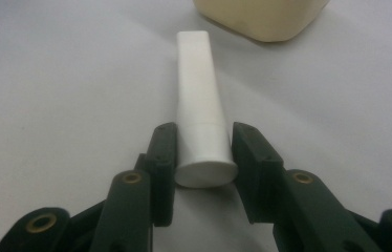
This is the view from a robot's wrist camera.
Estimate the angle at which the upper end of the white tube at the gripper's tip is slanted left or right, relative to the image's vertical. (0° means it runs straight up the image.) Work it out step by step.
Ends: upper (192, 30); lower (206, 187)
Result: 5 degrees left.
